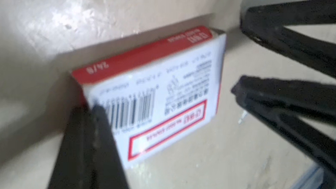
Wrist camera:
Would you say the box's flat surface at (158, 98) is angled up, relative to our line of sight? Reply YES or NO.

NO

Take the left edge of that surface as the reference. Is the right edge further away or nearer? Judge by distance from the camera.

Further away

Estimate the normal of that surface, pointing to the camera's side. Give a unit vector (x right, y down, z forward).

(0.69, 0.47, -0.55)

